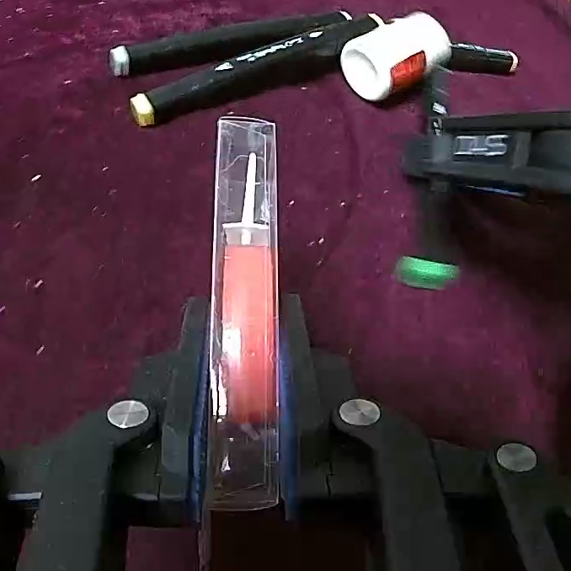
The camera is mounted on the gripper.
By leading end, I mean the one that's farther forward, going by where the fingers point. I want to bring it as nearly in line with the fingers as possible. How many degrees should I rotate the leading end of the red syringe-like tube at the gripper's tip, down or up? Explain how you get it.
Ends: upper (245, 116); lower (242, 511)
Axis, lower to upper (right, down, forward): (-0.04, -0.88, 0.47)
Fingers: (-0.10, -0.45, 0.89)
Result: turn it 35 degrees down
